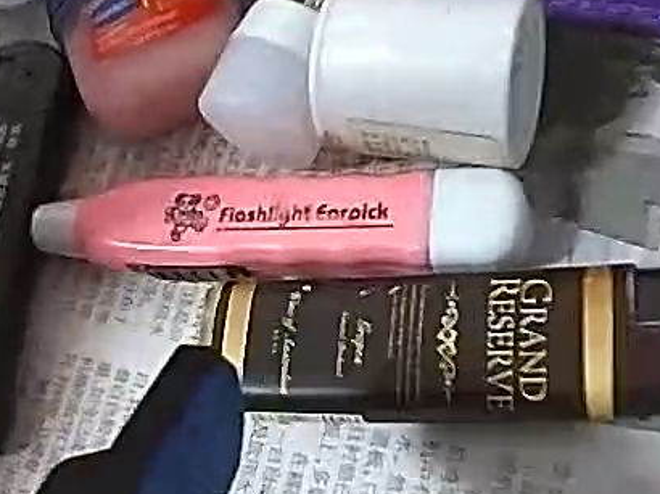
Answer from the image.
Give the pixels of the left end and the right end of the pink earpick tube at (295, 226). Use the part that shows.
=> (32, 225) and (559, 222)
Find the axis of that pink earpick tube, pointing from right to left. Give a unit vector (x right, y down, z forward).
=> (-0.95, 0.01, 0.30)
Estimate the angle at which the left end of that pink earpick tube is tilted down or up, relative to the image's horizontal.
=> 0 degrees
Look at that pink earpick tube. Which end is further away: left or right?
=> the left end
